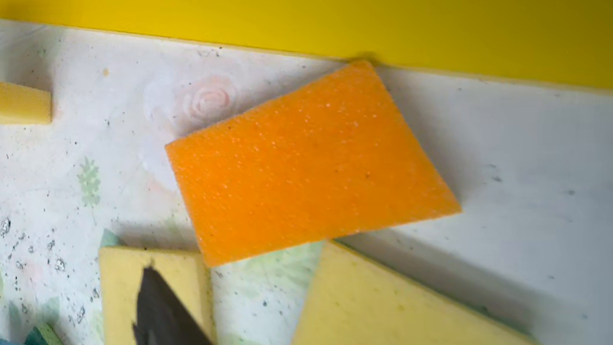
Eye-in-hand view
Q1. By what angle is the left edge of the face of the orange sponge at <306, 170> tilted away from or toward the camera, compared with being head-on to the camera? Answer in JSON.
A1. {"direction": "away", "degrees": 10}

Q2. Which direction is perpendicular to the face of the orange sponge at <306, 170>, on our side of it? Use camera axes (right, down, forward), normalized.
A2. (-0.18, 0.04, -0.98)

